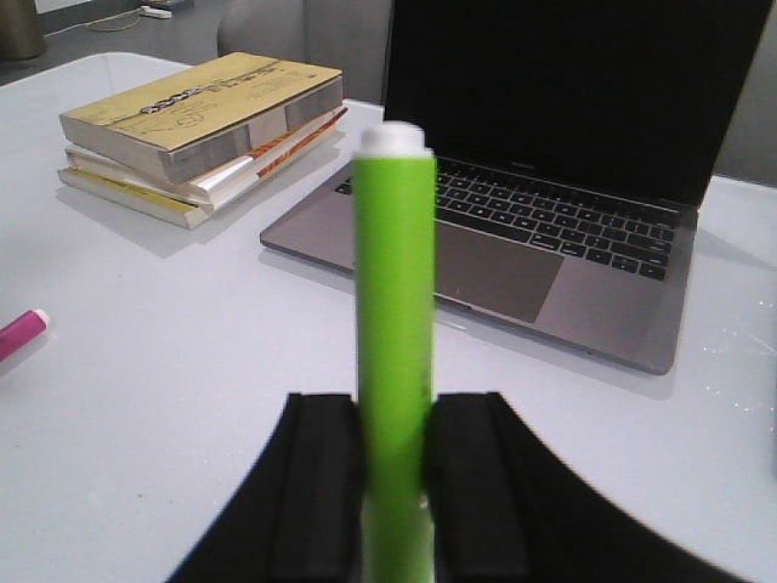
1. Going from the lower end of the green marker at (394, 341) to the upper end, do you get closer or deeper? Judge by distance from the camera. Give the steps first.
Ends: upper (392, 122); lower (397, 582)
Axis, lower to upper (right, down, forward): x=-0.01, y=-0.96, z=-0.28
Result: Closer
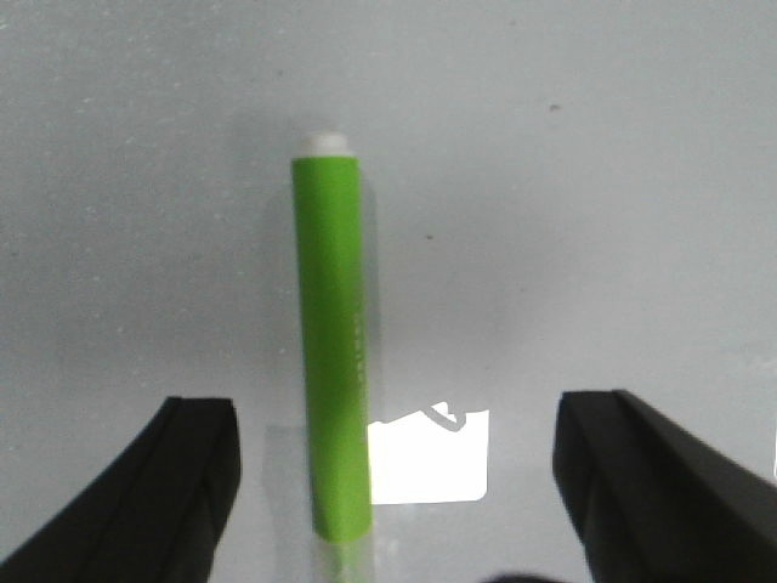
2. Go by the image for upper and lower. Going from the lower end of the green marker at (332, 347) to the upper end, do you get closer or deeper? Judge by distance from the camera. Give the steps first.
Ends: upper (320, 133); lower (345, 581)
Axis, lower to upper (right, down, forward): x=-0.04, y=-0.99, z=-0.17
Result: Closer
